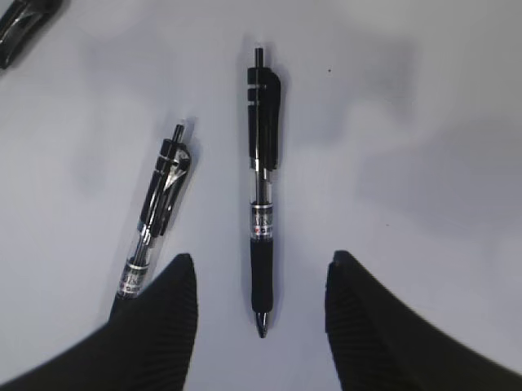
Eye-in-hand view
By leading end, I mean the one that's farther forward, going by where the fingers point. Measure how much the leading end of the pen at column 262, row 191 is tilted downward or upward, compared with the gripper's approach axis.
Up by 74 deg
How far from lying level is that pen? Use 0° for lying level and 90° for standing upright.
1 deg
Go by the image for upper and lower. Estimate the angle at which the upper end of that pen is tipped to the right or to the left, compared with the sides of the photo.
Right by 1 deg
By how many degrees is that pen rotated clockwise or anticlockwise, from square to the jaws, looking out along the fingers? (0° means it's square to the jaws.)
Clockwise by 1 deg
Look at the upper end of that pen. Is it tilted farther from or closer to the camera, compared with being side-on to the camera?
Closer
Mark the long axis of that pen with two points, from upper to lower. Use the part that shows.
column 264, row 47 and column 260, row 337
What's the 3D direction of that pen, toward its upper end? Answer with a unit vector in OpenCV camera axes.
(0.01, -0.98, -0.19)
